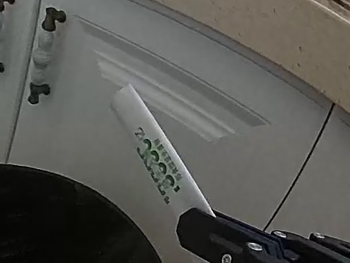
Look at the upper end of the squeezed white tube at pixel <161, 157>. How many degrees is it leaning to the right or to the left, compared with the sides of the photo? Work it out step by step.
Ends: upper <116, 92>; lower <200, 225>
Result: 32° left.

